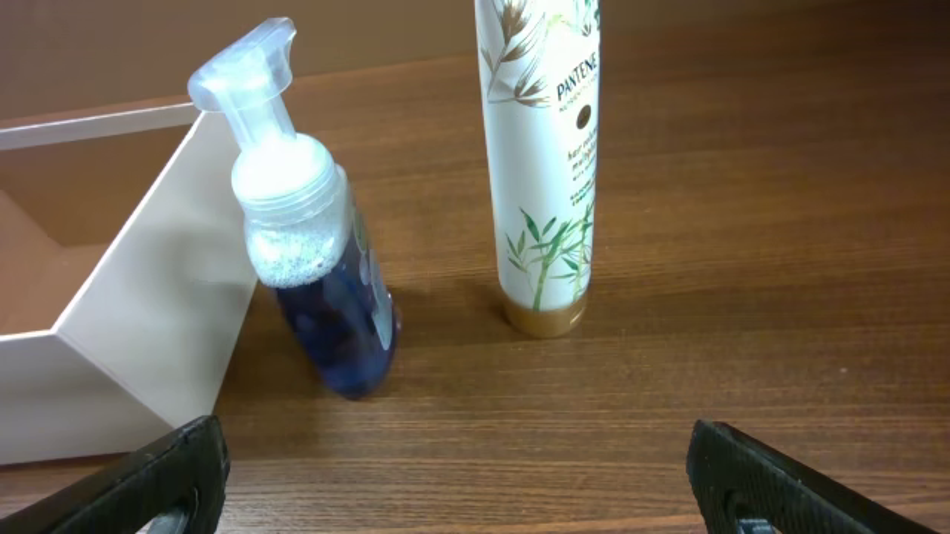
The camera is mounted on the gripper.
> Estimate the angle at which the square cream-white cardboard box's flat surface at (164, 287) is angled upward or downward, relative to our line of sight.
Up by 9 degrees
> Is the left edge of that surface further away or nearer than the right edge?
Nearer
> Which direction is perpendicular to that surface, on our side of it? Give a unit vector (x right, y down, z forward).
[0.99, -0.11, -0.04]
